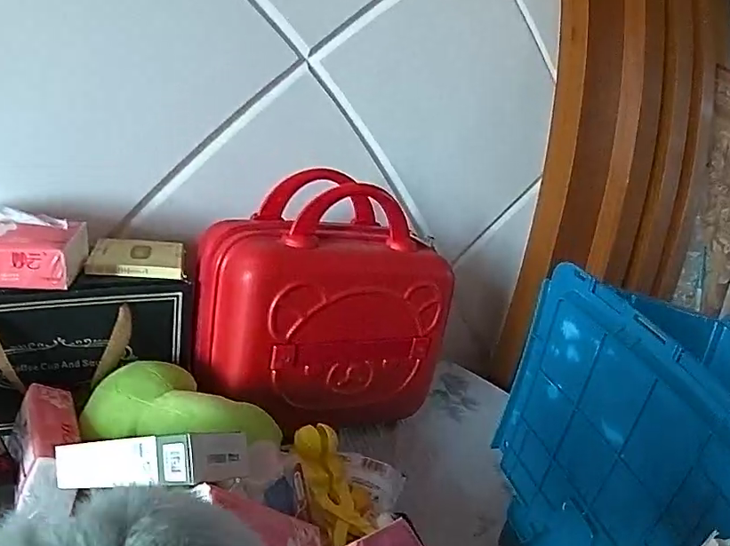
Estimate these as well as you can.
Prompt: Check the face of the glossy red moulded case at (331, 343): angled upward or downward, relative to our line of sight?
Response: down

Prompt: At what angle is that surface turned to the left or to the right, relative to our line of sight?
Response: 33 degrees right

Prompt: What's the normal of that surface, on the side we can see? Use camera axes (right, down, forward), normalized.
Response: [0.55, 0.32, -0.77]

